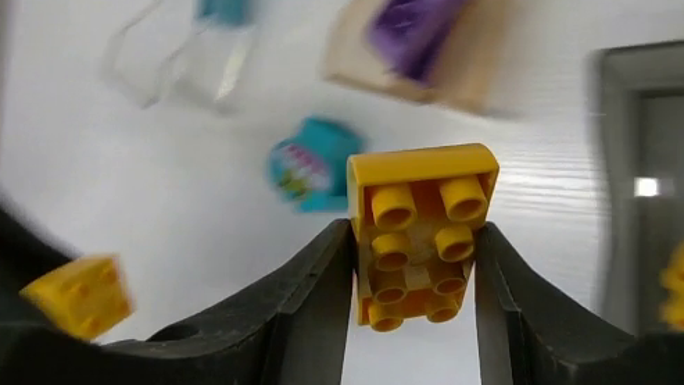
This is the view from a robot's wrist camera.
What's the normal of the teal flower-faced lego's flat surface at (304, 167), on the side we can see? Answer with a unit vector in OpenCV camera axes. (-0.64, -0.04, -0.77)
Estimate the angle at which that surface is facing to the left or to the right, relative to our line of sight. to the left by 43°
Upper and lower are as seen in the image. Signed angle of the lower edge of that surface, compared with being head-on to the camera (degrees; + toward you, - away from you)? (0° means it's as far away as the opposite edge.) 6
